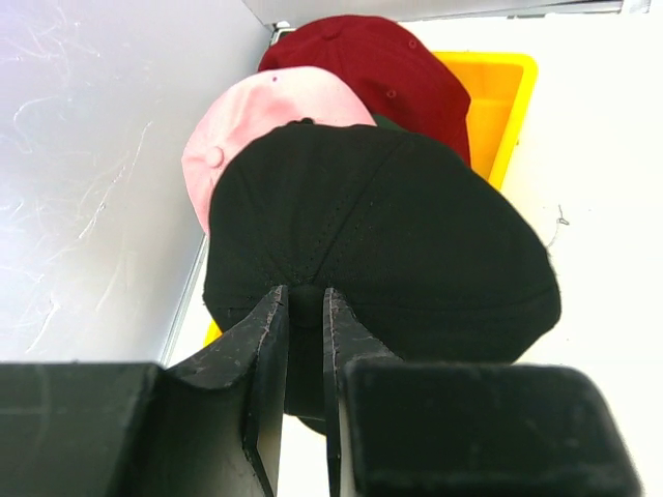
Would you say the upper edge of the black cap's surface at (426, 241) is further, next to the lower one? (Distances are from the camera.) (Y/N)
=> Y
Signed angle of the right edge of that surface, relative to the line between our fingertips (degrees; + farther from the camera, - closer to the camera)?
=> 7
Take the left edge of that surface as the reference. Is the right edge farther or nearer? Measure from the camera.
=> Farther.
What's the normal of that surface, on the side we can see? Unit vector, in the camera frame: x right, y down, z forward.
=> (0.13, -0.38, -0.92)
